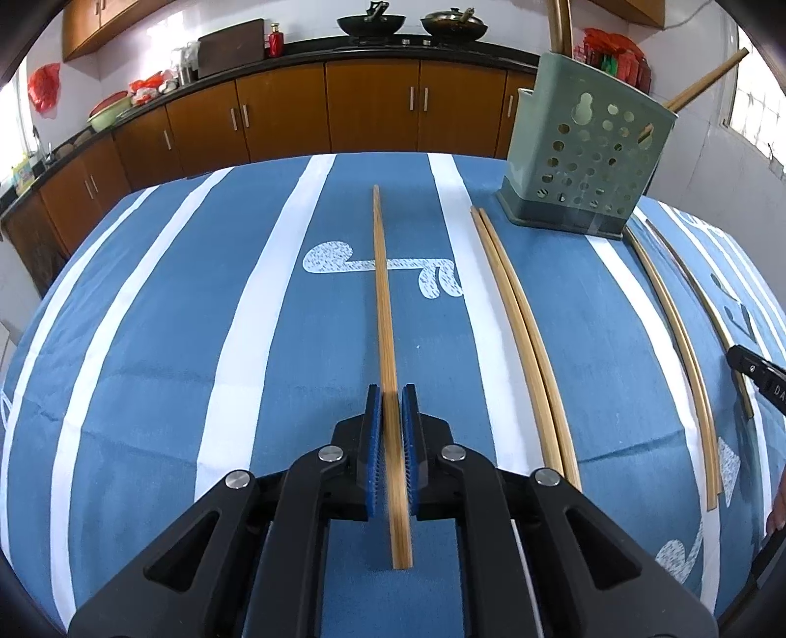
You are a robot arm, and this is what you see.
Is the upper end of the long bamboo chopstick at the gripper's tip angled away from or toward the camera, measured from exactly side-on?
Away.

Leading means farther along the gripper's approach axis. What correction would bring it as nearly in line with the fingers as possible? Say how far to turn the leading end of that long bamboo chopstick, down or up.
Turn it 35° down.

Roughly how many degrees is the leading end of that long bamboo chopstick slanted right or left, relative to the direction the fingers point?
4° left.

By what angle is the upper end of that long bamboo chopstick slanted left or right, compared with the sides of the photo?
4° left.

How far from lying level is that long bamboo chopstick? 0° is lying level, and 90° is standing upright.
2°.

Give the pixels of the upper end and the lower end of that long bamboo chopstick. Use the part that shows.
(376, 185) and (402, 569)

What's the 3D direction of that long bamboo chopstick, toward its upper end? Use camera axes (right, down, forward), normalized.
[-0.07, -0.76, 0.64]

